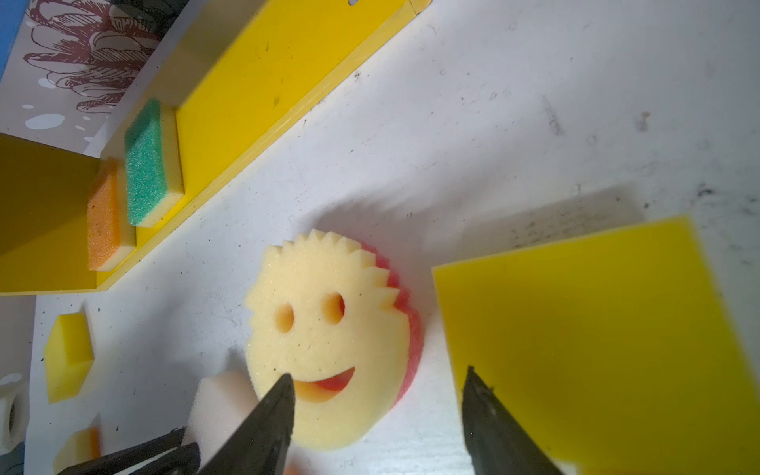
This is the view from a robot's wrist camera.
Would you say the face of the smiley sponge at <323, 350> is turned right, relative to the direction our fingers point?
no
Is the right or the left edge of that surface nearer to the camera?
the right edge
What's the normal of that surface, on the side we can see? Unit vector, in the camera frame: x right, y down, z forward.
(-0.48, -0.10, -0.87)
